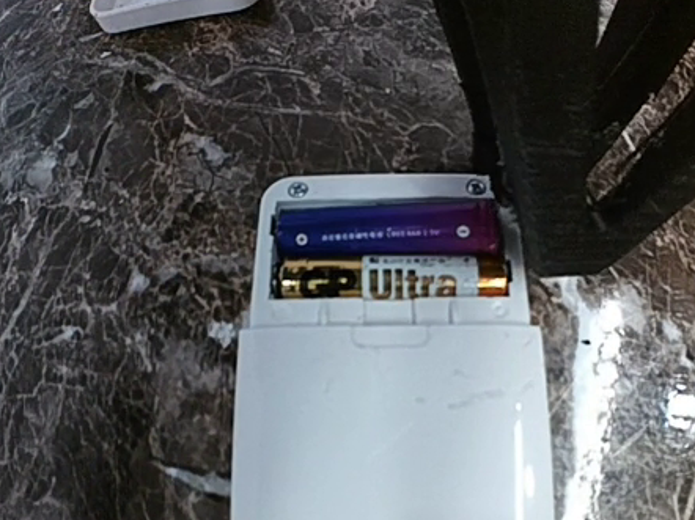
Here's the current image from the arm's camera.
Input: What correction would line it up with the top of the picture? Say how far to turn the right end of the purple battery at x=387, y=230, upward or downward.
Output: turn it 1 deg downward
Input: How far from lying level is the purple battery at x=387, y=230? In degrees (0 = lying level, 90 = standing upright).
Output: 2 deg
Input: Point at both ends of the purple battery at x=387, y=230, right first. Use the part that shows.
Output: x=499, y=228 and x=276, y=234
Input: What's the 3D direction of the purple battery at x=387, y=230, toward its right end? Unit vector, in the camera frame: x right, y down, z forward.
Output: x=0.99, y=-0.03, z=-0.10
